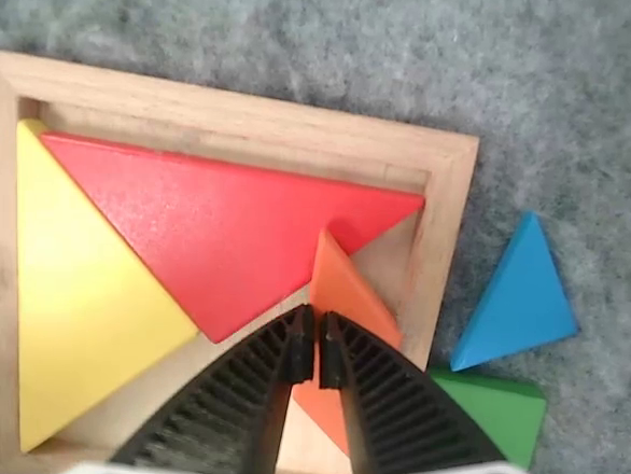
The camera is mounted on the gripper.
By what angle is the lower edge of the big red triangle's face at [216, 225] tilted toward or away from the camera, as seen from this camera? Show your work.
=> Normal (right, down, forward): (-0.09, 0.27, -0.96)
Result: Away by 15°.
